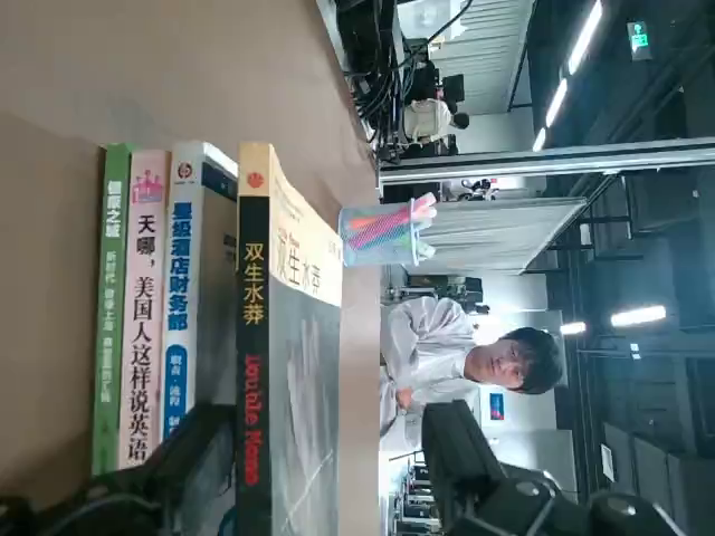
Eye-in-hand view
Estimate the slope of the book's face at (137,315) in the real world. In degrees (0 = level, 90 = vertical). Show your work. Normal (right, down, forward): (-0.18, -0.12, -0.98)
Up: (0.98, -0.04, -0.21)
Result: 88°
